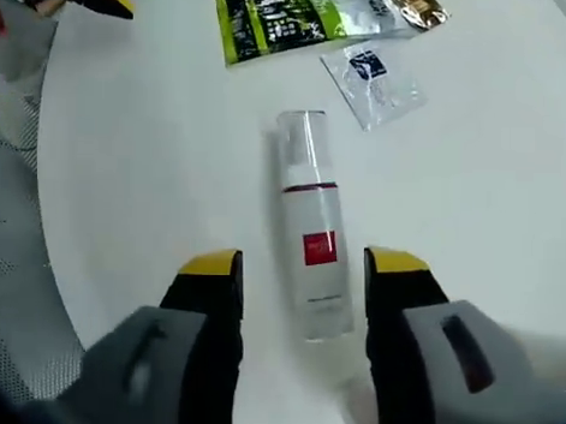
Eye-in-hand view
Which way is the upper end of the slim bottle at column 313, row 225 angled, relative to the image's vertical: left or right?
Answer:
left
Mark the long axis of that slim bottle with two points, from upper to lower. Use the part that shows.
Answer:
column 297, row 110 and column 330, row 338
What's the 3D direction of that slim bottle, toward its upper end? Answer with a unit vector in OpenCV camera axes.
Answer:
(-0.13, -0.99, 0.03)
